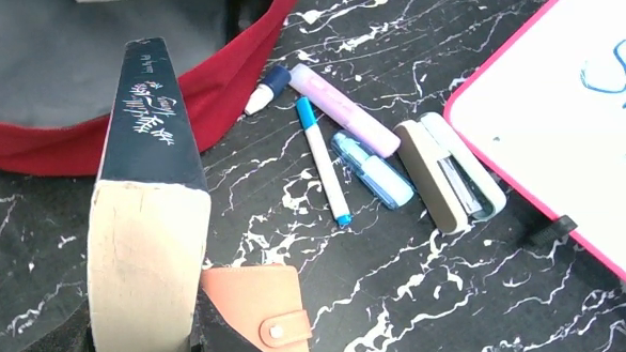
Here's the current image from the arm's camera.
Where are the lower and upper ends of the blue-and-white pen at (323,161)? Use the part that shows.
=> (345,225) and (300,97)
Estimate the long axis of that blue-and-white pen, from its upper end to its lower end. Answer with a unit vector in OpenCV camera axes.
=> x=0.31, y=0.90, z=-0.30
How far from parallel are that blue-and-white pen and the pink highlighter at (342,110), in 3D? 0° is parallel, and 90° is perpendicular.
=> 31 degrees.
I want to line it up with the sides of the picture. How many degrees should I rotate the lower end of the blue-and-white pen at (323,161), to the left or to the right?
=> Turn it 19 degrees to the left.
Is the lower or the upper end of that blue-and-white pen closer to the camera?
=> The lower end.
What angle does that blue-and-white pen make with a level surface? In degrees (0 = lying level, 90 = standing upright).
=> 1 degree.
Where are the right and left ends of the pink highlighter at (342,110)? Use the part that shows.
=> (395,151) and (291,69)
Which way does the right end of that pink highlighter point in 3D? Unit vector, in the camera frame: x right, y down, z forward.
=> x=0.75, y=0.66, z=-0.10
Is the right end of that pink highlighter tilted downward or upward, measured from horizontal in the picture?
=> Downward.
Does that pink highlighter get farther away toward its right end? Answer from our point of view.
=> No.
